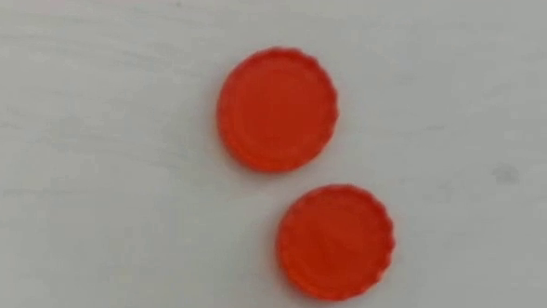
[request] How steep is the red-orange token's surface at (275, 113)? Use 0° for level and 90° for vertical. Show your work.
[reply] Normal (right, down, forward): x=0.23, y=-0.09, z=-0.97
Up: x=0.25, y=-0.07, z=-0.97
Result: 2°
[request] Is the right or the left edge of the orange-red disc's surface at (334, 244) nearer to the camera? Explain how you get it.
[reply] Normal (right, down, forward): x=0.23, y=-0.09, z=-0.97
Result: the left edge
